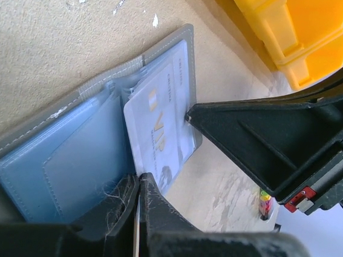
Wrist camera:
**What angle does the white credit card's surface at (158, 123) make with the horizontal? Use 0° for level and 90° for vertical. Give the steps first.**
Normal (right, down, forward): [0.89, 0.17, -0.42]
Up: [0.81, 0.19, -0.55]
Result: 9°

